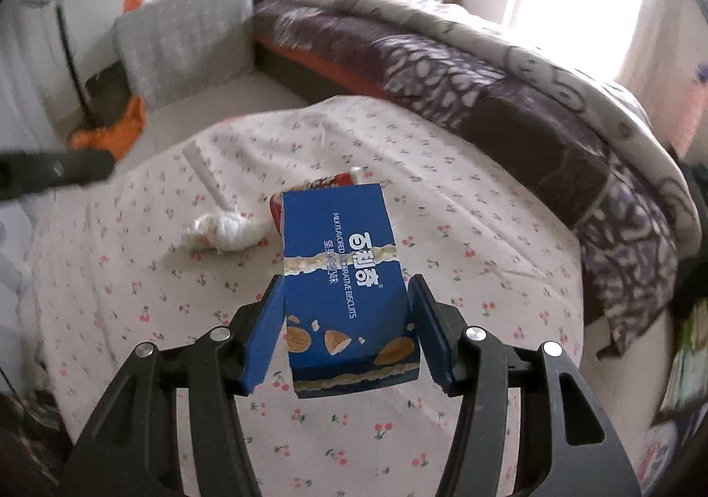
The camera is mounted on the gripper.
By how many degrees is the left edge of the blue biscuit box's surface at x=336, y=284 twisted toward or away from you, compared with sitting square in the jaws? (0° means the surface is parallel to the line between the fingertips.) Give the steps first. Normal (right, down, forward): [0.07, -0.46, -0.88]
Line between the fingertips: [1.00, 0.00, 0.02]
Result: toward by 3 deg
